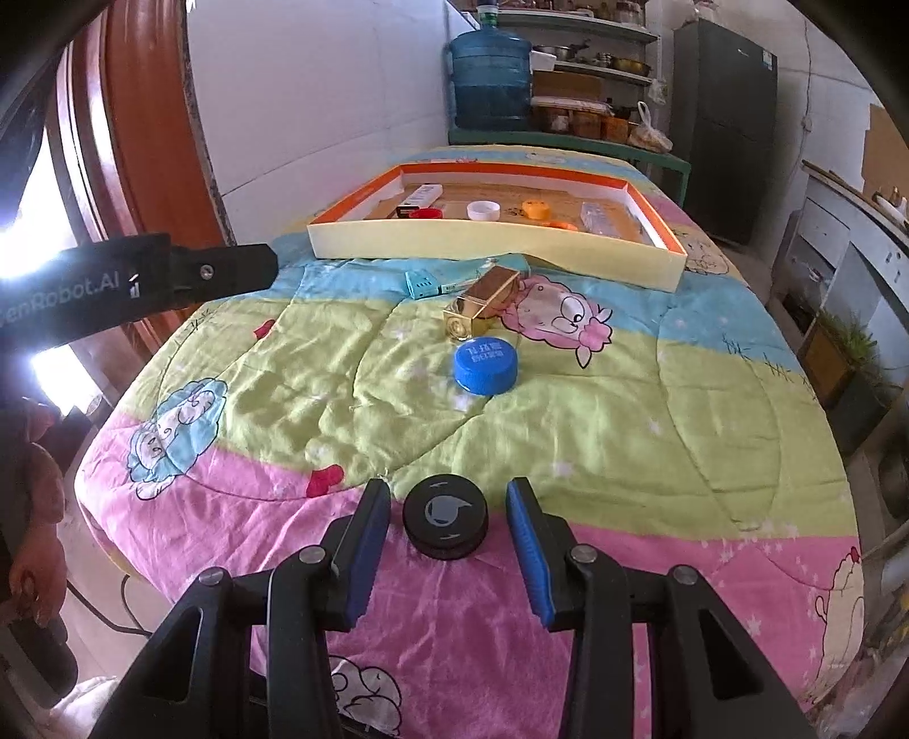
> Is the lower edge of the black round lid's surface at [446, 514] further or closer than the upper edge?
Closer
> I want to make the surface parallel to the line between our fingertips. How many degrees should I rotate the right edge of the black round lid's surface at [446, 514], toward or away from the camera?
Turn it away from the camera by 4°
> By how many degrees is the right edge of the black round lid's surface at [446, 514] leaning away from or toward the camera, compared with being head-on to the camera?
Toward by 5°
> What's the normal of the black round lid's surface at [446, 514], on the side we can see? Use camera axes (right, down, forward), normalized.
(-0.06, -0.72, -0.69)
